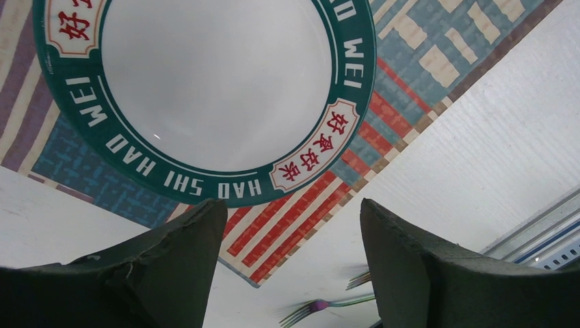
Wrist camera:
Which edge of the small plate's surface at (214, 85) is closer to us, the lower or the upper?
Upper

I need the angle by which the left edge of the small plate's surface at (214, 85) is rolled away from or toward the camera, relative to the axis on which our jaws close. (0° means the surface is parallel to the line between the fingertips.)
6° toward

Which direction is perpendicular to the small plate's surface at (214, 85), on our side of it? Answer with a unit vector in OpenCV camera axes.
x=0.09, y=0.51, z=-0.85

